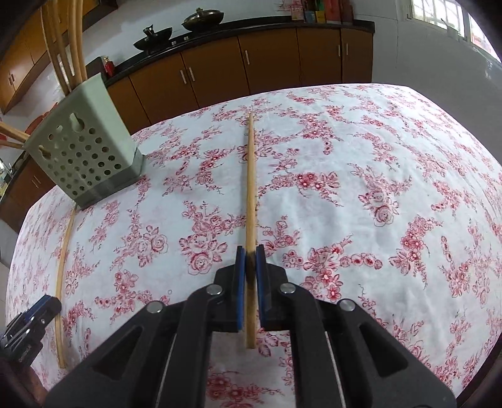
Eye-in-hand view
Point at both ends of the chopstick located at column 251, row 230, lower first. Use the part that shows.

column 251, row 348 and column 250, row 112

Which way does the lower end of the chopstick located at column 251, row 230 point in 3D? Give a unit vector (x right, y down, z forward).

x=0.00, y=0.77, z=-0.63

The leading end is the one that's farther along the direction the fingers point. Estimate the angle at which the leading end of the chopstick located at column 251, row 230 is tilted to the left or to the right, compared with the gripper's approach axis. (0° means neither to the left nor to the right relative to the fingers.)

0°

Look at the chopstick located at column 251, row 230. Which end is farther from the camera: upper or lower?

The upper end

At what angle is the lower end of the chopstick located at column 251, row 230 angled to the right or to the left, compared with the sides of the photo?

0°

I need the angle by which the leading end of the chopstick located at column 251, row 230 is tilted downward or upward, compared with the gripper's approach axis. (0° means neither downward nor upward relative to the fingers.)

Upward by 36°

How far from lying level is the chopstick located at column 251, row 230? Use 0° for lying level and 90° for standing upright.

1°

